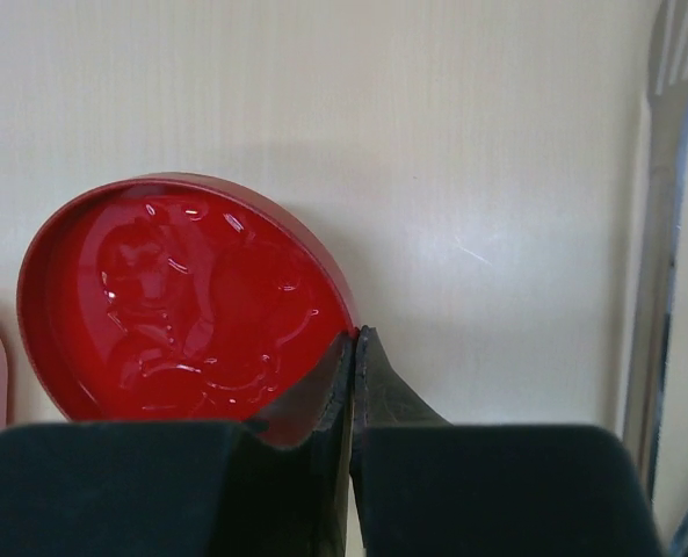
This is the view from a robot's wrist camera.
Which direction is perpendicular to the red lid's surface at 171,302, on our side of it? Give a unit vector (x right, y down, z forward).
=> x=-0.11, y=0.28, z=-0.95
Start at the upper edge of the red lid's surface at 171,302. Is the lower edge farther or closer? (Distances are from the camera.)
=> farther
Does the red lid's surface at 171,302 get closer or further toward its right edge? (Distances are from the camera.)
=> closer
